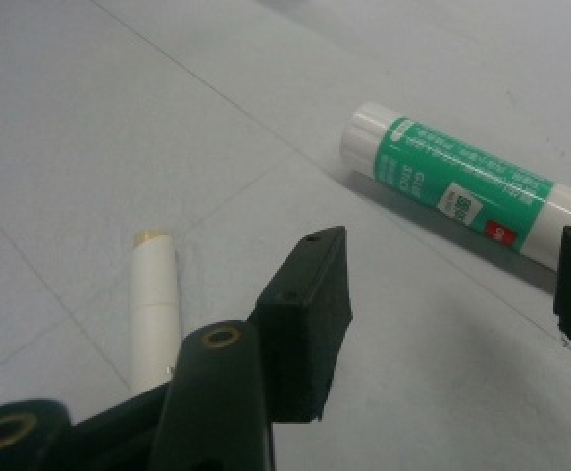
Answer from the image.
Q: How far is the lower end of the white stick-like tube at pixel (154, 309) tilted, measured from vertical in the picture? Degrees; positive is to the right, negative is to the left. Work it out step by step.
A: Ends: lower (155, 391); upper (152, 230)
Result: 1
